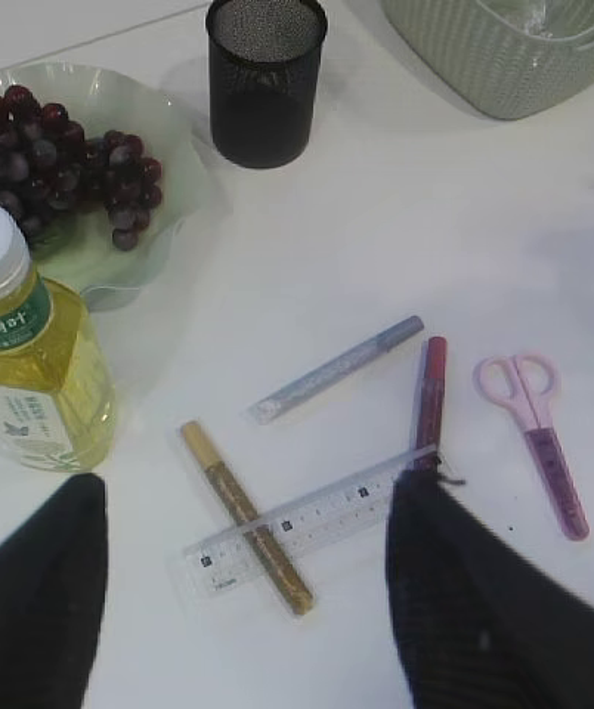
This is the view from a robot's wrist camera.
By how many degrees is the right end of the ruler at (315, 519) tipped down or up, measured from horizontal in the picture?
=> Up by 28°.
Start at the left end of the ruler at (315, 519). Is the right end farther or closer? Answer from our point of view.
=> Farther.
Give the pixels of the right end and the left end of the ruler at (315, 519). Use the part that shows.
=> (438, 453) and (190, 586)
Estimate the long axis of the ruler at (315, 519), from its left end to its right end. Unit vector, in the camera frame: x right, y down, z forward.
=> (0.87, -0.41, 0.29)
